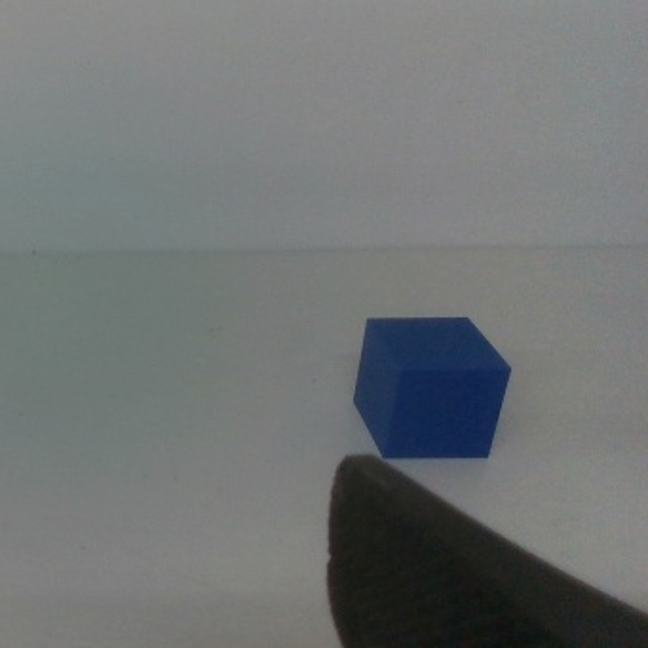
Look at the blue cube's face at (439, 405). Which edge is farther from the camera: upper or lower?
the lower edge

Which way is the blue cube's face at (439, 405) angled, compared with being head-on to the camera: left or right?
right

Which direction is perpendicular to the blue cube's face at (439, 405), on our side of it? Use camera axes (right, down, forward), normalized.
(0.23, 0.53, -0.82)

